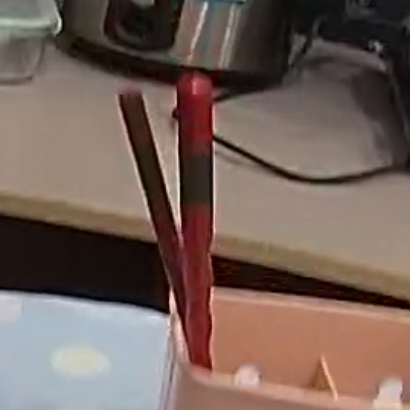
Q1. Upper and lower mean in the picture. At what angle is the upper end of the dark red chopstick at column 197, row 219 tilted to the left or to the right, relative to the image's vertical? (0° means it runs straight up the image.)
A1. 1° to the left

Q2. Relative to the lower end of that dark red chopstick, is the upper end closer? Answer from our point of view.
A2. yes

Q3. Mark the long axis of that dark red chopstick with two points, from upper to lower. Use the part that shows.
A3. column 194, row 72 and column 201, row 366

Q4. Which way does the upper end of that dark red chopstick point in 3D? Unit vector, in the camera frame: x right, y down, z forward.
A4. [-0.01, -0.77, -0.64]

